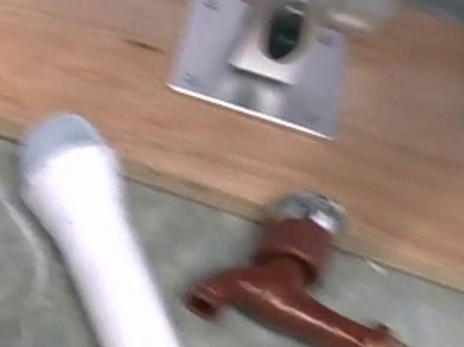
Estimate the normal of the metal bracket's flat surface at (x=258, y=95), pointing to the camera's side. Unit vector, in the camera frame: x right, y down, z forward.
[0.35, -0.66, -0.67]
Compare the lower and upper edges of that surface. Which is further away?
The upper edge
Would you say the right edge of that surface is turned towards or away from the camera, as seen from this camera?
Away from the camera
